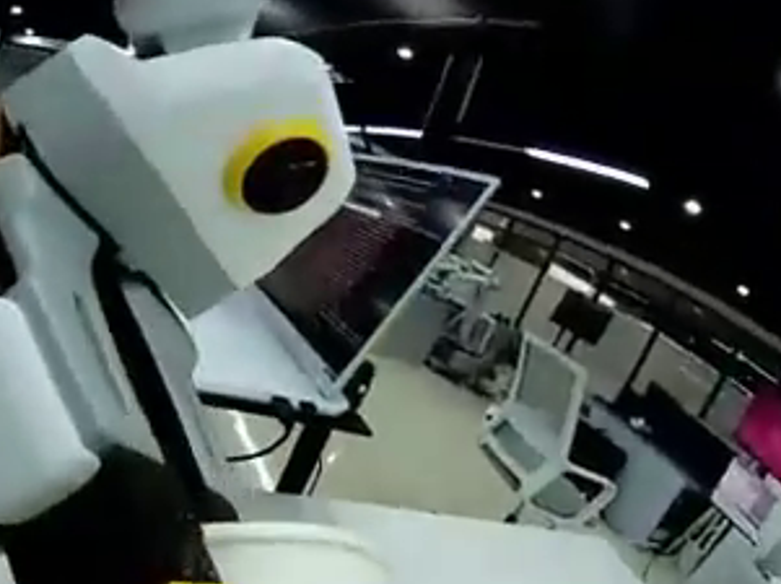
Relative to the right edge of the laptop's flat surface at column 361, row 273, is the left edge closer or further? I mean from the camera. further
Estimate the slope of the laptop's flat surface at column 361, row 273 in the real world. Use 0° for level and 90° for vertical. 75 deg
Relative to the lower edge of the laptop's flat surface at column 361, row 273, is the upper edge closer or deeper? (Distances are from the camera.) deeper
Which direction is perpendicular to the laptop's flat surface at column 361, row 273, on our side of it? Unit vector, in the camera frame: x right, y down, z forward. (-0.66, -0.54, -0.52)
